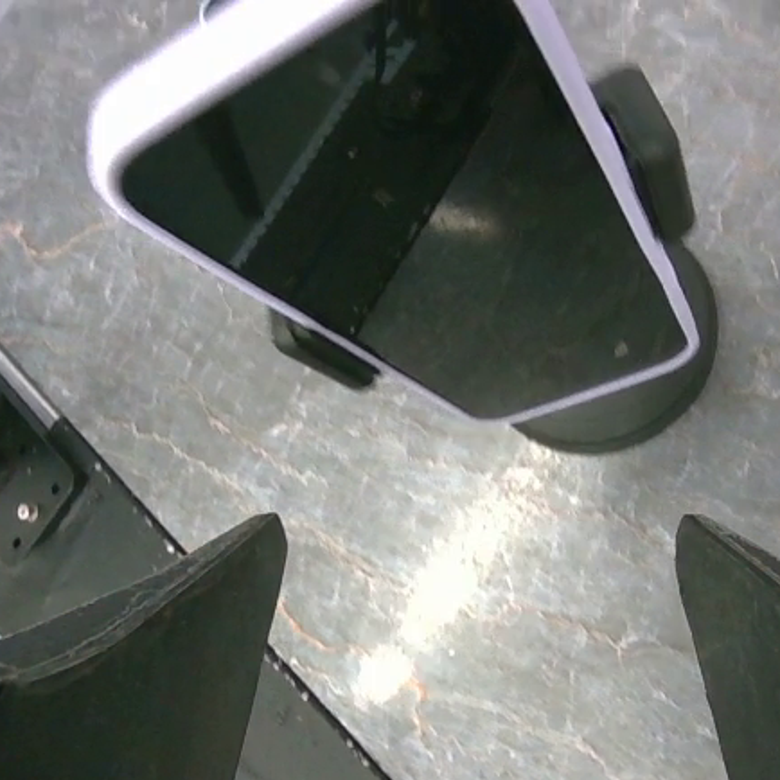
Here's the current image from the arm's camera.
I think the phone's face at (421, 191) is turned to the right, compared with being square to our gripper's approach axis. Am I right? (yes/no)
yes
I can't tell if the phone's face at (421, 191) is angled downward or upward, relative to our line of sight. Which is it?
down
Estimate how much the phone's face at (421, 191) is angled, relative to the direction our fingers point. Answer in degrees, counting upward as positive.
-19
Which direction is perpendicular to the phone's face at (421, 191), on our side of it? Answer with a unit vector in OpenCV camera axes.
x=0.14, y=0.88, z=-0.44
